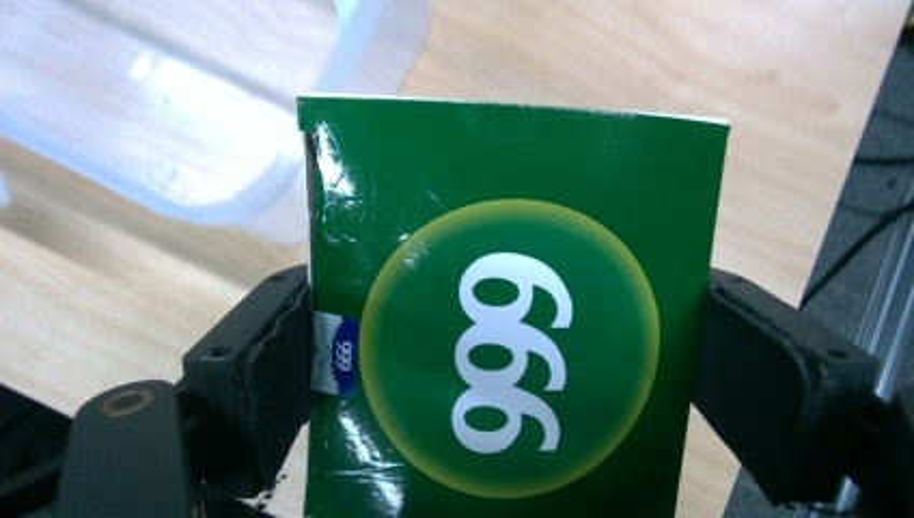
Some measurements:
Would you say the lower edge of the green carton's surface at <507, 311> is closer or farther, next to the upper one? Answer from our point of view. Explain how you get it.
Normal (right, down, forward): [0.00, 0.13, -0.99]
Result: farther
